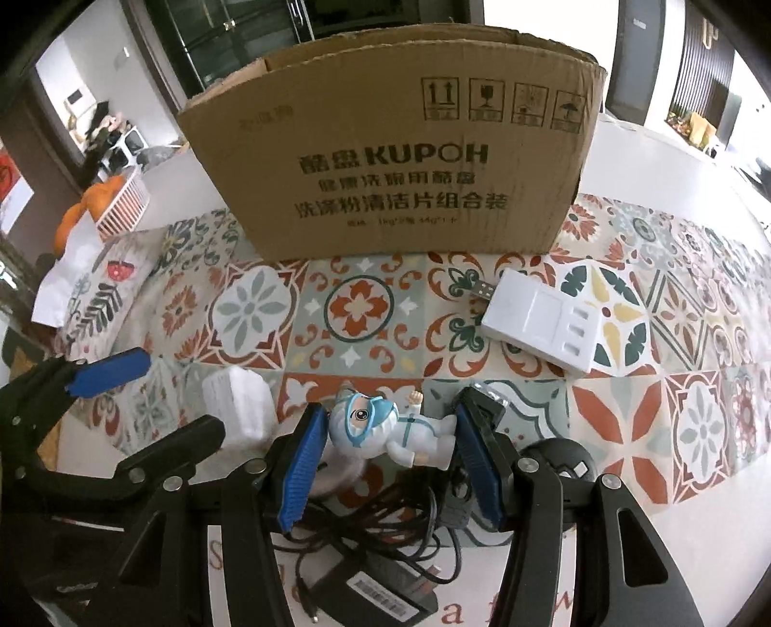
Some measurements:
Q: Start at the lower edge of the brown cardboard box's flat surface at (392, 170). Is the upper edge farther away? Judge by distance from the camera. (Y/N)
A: N
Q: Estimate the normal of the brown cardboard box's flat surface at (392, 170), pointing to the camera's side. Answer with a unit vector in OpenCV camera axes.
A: x=-0.06, y=0.89, z=-0.46
